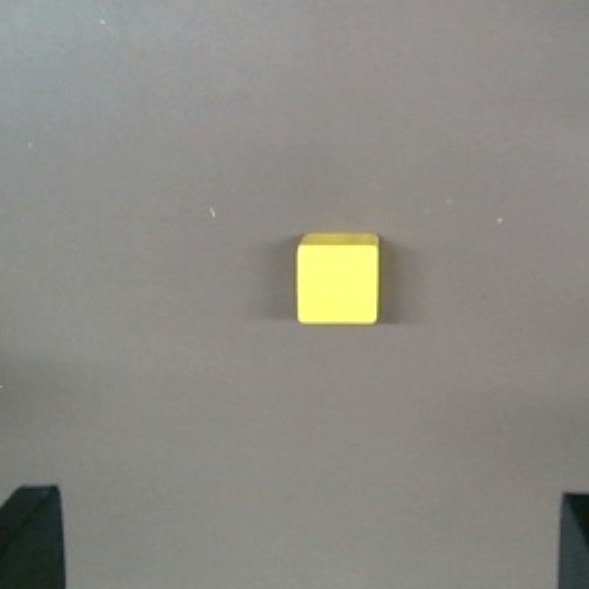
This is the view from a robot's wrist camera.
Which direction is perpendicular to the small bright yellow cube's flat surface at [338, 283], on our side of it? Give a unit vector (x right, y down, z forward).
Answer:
x=-0.08, y=0.20, z=-0.98
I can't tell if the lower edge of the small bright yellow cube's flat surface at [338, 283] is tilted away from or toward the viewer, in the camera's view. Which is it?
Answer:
away
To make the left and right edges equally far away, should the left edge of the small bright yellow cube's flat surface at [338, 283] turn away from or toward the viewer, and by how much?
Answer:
turn it toward the viewer by 2°
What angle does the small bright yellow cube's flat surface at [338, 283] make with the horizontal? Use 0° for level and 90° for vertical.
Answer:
3°
